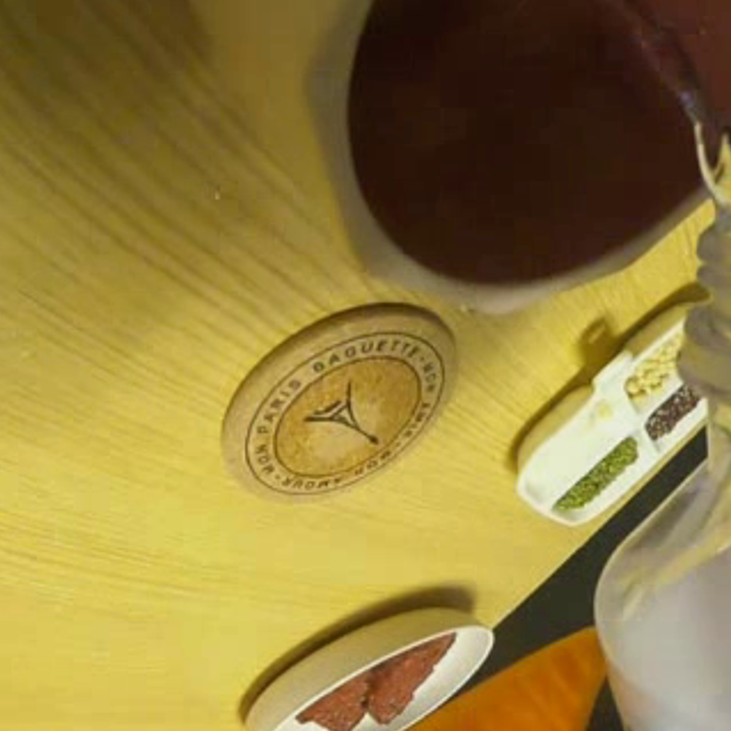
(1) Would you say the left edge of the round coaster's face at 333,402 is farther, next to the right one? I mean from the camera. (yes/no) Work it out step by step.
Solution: Normal (right, down, forward): (0.52, 0.58, -0.63)
Result: No
